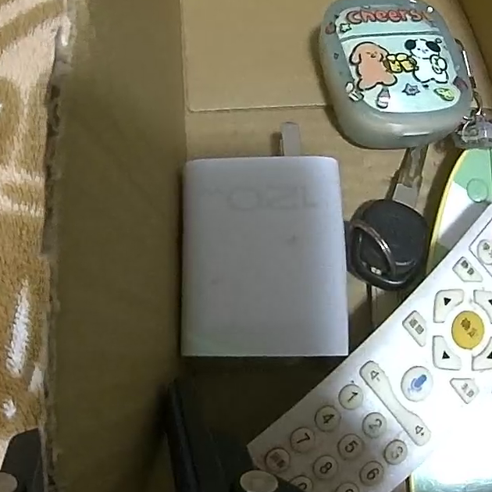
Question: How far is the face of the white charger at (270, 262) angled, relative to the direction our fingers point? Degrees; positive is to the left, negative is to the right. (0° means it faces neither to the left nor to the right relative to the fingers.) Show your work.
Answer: Normal (right, down, forward): [0.01, -0.25, -0.97]
Fingers: [-0.26, -0.22, 0.94]
Result: 16

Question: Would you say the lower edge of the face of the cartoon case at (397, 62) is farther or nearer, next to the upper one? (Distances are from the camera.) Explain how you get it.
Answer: Normal (right, down, forward): [-0.09, -0.12, -0.99]
Result: nearer

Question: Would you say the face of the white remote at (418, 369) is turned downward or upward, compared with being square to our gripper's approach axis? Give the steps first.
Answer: Normal (right, down, forward): [-0.21, -0.33, -0.92]
Fingers: [-0.26, -0.22, 0.94]
Result: up

